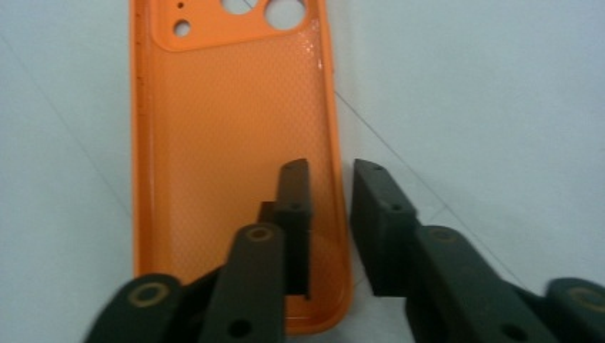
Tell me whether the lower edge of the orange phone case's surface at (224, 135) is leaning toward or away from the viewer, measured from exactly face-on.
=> toward the viewer
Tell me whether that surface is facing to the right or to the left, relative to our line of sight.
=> to the left
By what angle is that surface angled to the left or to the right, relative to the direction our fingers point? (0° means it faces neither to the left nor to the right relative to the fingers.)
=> to the left by 8 degrees
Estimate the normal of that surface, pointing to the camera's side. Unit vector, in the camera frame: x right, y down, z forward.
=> (-0.11, -0.12, -0.99)
